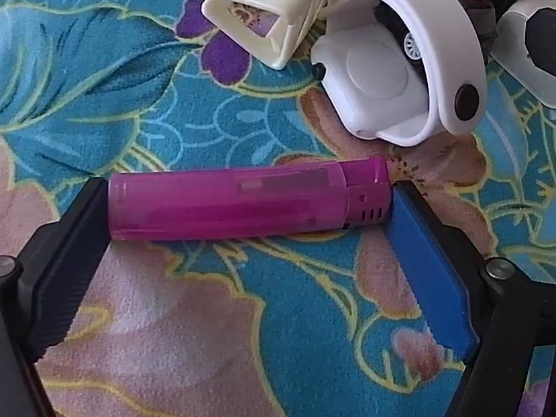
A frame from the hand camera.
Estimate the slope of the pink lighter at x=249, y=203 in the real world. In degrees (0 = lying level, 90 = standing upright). 0 deg
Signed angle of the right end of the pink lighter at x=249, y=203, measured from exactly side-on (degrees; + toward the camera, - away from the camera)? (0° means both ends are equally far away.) -3
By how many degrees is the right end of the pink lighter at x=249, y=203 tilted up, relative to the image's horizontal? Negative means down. 6
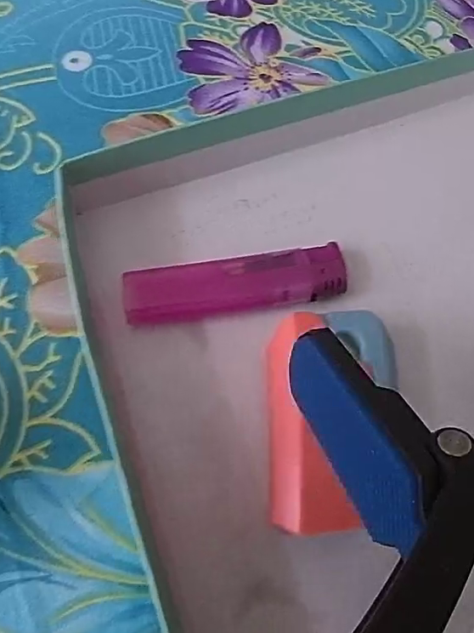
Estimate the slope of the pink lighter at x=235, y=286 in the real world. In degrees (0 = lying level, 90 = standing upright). 2 deg
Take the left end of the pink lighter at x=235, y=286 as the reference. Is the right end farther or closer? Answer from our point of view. farther
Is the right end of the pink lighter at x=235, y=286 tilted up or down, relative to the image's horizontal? up
